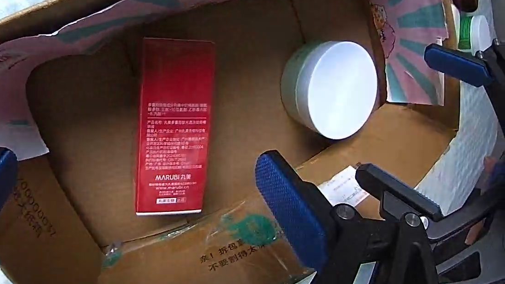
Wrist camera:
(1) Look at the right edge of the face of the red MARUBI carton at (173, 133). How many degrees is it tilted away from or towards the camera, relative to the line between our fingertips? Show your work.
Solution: Normal (right, down, forward): [0.46, 0.26, -0.85]
Line between the fingertips: [0.91, -0.05, 0.40]
Result: 3° away
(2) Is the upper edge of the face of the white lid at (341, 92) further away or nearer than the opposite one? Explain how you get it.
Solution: Normal (right, down, forward): [0.35, 0.32, -0.88]
Result: nearer
